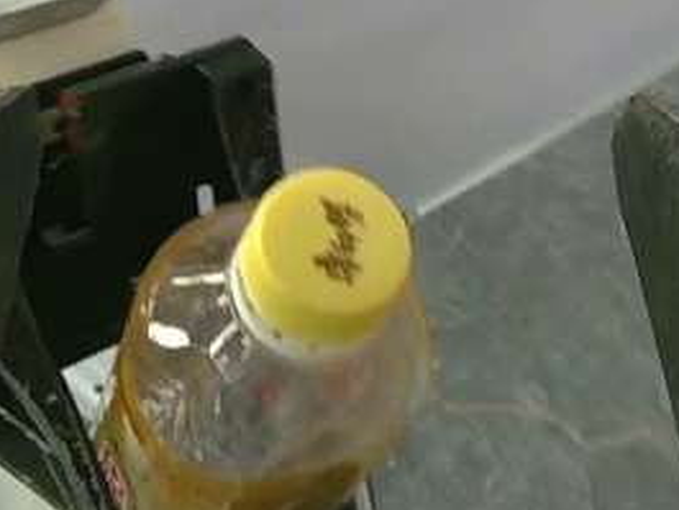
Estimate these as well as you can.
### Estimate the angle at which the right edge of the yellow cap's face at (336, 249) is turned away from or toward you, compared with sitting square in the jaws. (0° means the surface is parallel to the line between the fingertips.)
11° away from me

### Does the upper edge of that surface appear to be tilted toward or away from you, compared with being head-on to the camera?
away from me

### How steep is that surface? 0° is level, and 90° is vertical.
48°

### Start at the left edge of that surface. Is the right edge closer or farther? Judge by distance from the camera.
farther

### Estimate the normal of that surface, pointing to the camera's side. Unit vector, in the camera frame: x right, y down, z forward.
(0.19, -0.35, -0.92)

